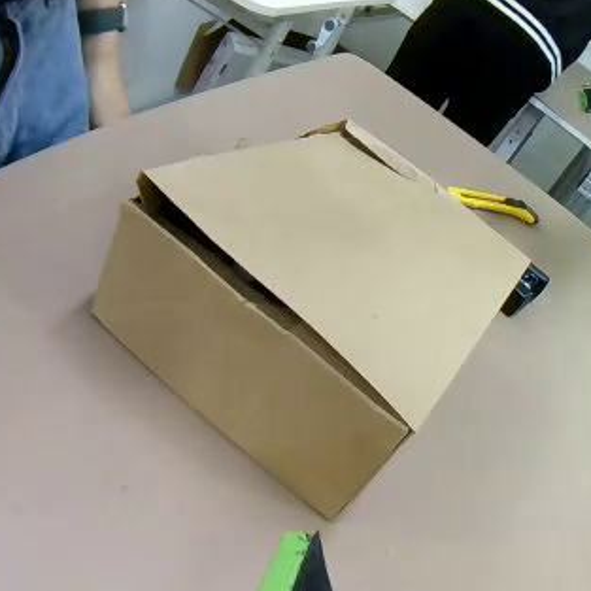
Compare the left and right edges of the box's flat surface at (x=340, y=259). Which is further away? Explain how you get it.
Normal (right, down, forward): x=0.38, y=-0.72, z=-0.58
Result: Right.

